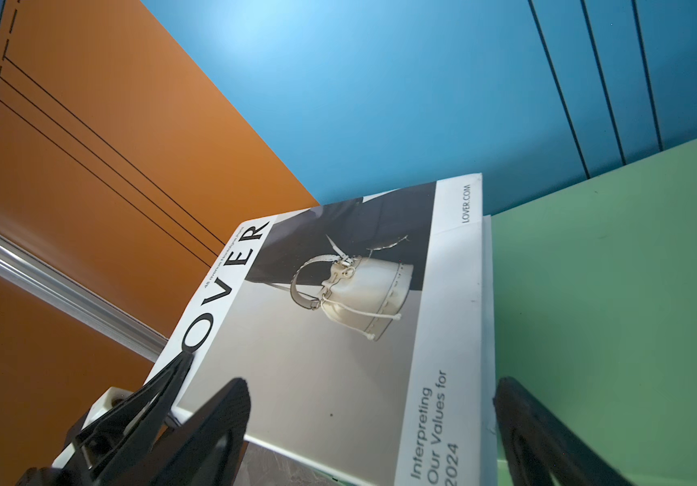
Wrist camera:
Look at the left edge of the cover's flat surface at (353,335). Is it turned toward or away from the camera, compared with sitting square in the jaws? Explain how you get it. Normal (right, down, forward): (-0.49, -0.61, -0.63)
Line between the fingertips: (1.00, 0.00, -0.07)
Result: Away.
